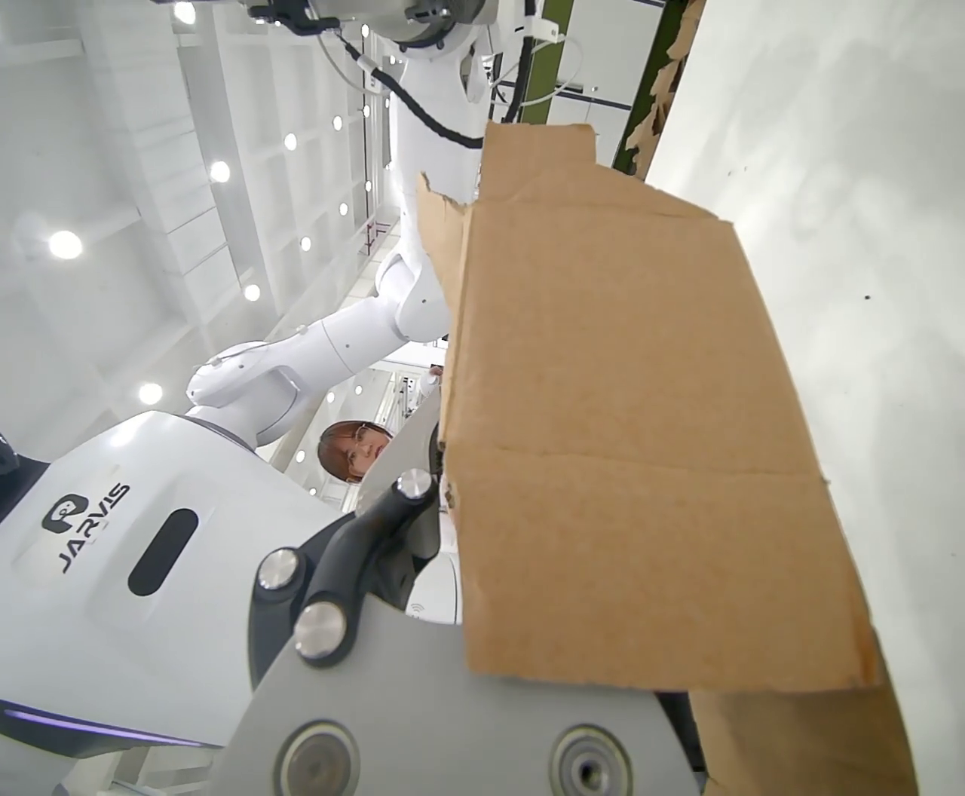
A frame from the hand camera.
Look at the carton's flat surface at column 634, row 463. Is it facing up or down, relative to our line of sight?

up

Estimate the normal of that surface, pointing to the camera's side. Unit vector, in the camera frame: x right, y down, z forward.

(0.00, -0.45, -0.89)

